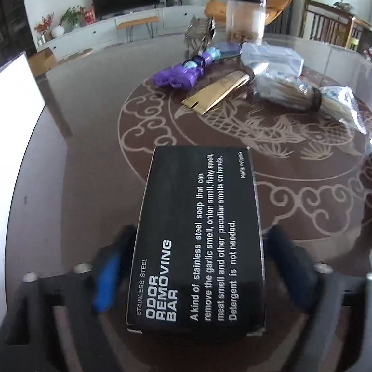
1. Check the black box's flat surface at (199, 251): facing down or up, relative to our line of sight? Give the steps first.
Normal (right, down, forward): x=-0.06, y=-0.56, z=-0.83
Result: Up
